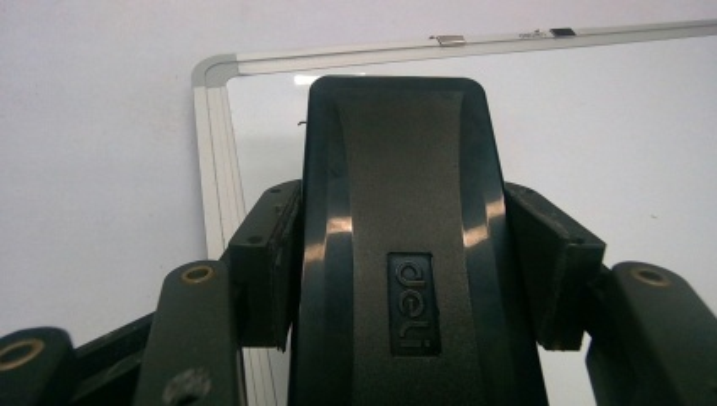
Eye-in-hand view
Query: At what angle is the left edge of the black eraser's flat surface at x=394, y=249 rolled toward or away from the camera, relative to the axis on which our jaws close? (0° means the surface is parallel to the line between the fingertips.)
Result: Toward the camera by 2 degrees.
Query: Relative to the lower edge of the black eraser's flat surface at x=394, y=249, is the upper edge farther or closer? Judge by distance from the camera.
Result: Farther.
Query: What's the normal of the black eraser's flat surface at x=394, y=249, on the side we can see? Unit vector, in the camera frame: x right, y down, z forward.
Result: (0.04, -0.47, -0.88)
